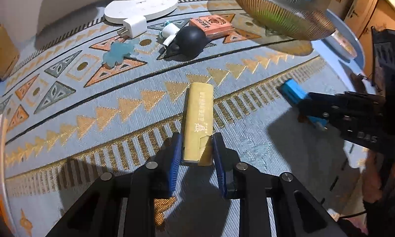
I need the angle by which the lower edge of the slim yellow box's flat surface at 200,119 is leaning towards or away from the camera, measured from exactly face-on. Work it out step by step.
Normal (right, down, forward): (0.17, -0.41, -0.90)
Result: towards the camera by 24 degrees

